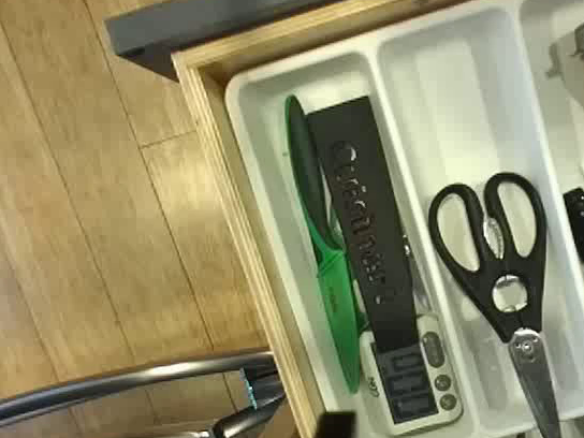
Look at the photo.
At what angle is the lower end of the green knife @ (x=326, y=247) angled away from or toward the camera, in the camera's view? Away from the camera by 3°
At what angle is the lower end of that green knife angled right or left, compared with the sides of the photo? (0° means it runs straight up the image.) Right by 13°
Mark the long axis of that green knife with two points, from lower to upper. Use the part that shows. (x=359, y=390) and (x=290, y=96)
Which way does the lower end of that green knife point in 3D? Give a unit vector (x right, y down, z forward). [0.22, 0.97, 0.00]
